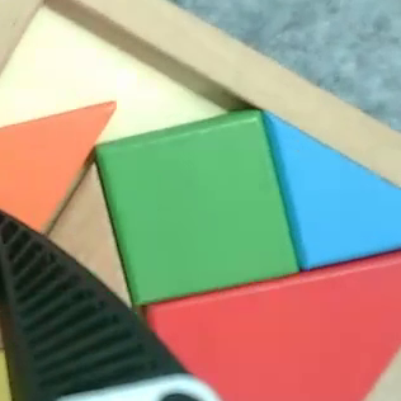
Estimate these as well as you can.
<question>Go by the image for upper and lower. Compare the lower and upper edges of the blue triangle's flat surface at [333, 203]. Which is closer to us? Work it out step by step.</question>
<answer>Normal (right, down, forward): x=0.30, y=0.16, z=-0.94
Result: Upper</answer>
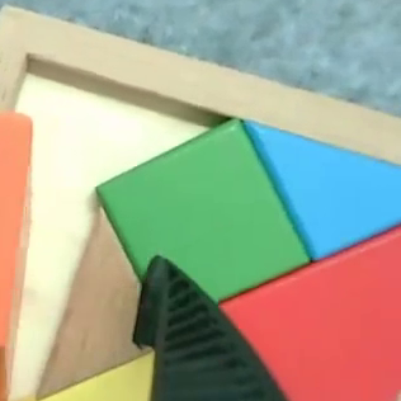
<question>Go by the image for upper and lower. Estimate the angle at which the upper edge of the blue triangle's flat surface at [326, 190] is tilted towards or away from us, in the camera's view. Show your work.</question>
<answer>Normal (right, down, forward): x=0.19, y=0.06, z=-0.98
Result: Towards by 3°</answer>
